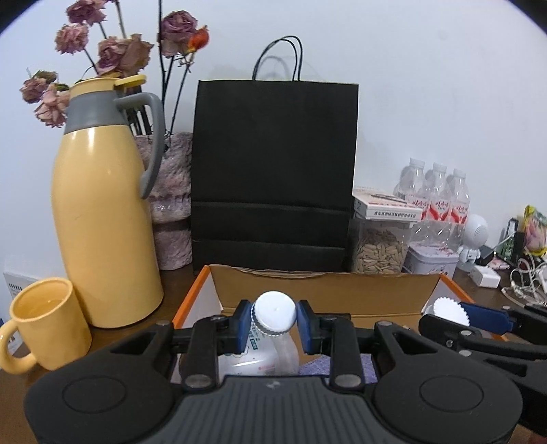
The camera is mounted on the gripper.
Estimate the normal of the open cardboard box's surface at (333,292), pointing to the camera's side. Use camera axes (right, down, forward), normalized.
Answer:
[-0.03, 0.31, -0.95]
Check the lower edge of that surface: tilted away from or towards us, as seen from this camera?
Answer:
Away
